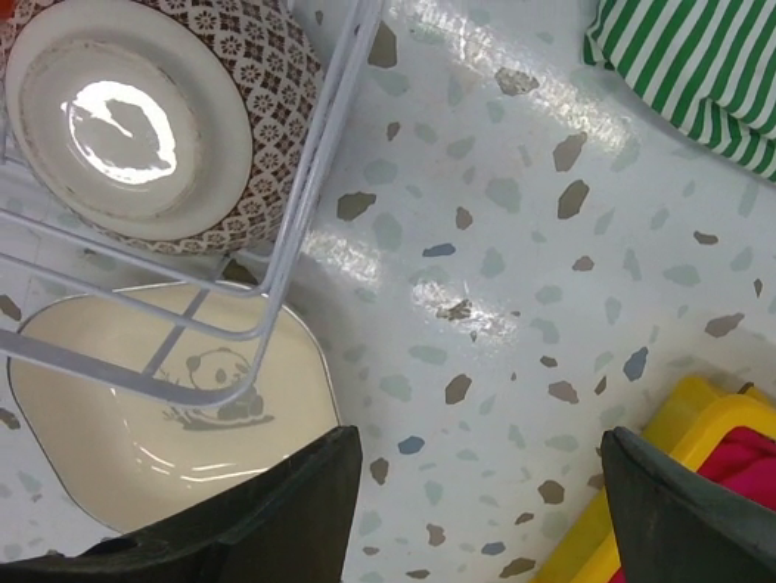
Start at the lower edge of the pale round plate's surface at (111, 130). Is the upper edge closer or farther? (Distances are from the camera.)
closer
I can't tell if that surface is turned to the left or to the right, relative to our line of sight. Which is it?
left
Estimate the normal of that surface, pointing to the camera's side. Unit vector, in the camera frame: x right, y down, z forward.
x=-0.08, y=0.34, z=-0.94
